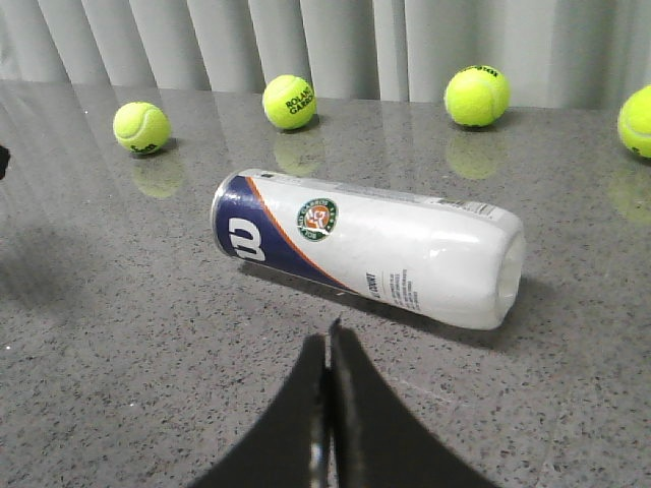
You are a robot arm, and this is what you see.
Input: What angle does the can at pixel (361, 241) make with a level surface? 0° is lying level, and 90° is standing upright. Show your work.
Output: Ends: right (518, 284); left (213, 201)
Axis, left to right (right, down, forward): (0.81, 0.24, -0.53)
Up: (-0.14, -0.83, -0.54)
Result: 2 degrees
